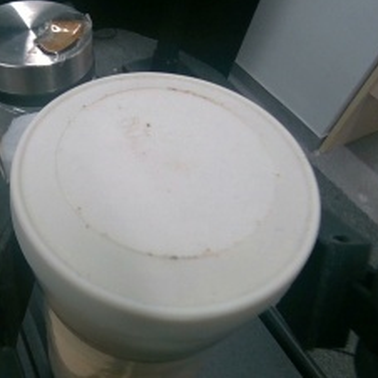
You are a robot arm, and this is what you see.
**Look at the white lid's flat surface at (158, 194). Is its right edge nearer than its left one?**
no

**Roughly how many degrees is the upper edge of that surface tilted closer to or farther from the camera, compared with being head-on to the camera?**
35° farther

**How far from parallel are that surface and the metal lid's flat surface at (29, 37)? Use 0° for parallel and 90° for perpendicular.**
4°

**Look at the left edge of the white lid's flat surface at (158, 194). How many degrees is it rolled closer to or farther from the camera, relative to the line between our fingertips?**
2° closer

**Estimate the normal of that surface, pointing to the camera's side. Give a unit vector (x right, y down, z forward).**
[0.21, -0.58, -0.79]

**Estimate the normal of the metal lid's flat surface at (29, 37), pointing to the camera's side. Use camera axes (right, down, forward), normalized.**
[0.17, -0.55, -0.82]

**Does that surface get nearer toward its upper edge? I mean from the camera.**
no

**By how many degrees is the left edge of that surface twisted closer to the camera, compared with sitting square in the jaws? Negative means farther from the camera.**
0

